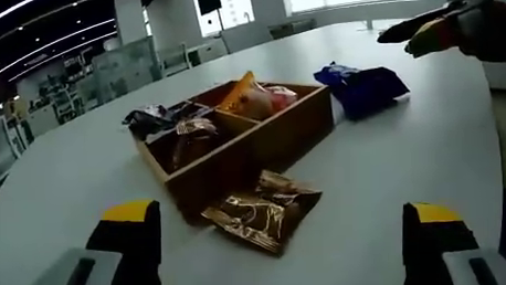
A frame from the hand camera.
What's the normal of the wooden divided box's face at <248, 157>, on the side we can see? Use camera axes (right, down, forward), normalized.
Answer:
[0.61, 0.24, -0.76]
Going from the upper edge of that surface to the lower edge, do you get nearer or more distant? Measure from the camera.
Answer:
more distant
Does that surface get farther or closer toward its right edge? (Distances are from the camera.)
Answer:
farther
